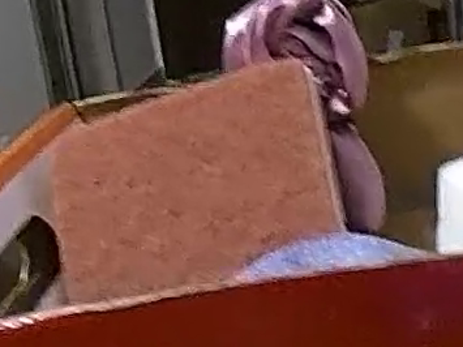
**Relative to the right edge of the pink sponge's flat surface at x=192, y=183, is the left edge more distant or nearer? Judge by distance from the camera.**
more distant

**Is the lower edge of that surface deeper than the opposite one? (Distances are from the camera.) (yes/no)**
no

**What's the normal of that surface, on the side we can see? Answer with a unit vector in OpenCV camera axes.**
[-0.29, -0.23, -0.93]

